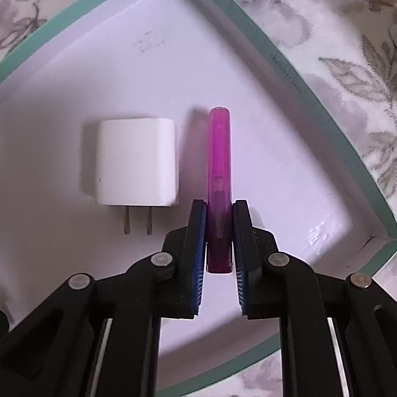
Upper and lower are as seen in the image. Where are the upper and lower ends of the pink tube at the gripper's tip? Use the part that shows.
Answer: (220,107) and (219,273)
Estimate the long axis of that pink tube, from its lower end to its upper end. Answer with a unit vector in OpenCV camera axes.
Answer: [0.03, -0.96, 0.28]
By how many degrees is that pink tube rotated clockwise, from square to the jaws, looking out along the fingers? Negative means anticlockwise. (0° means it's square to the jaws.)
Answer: 1
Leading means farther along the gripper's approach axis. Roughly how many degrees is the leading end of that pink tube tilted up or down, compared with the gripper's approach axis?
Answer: 46° up
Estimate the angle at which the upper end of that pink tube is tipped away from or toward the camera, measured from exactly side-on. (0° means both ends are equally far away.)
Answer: 20° away
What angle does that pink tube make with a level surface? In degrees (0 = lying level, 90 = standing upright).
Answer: 18°
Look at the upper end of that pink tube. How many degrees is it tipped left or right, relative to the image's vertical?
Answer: 0°
